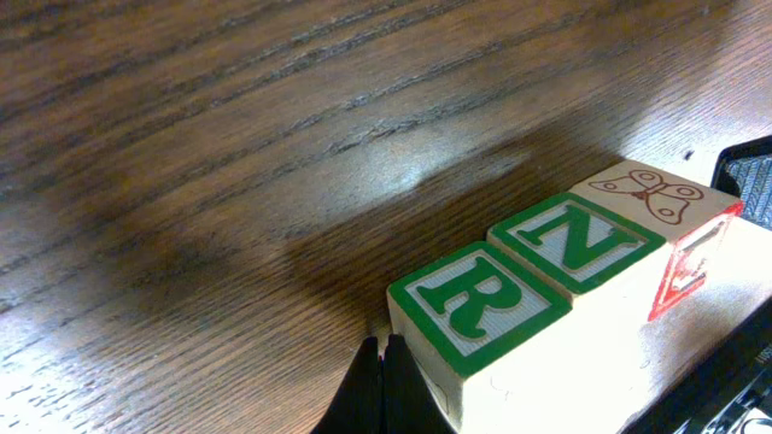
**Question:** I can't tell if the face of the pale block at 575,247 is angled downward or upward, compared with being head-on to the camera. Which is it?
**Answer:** Up.

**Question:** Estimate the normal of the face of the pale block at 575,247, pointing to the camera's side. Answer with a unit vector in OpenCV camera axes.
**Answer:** (-0.12, -0.80, -0.58)

